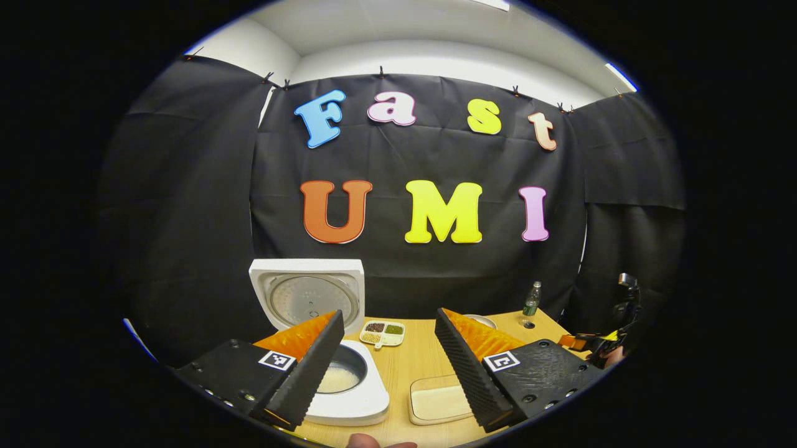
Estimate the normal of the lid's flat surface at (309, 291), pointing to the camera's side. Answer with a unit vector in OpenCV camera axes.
[0.29, 0.35, -0.89]
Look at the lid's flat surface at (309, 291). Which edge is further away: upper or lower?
Lower.
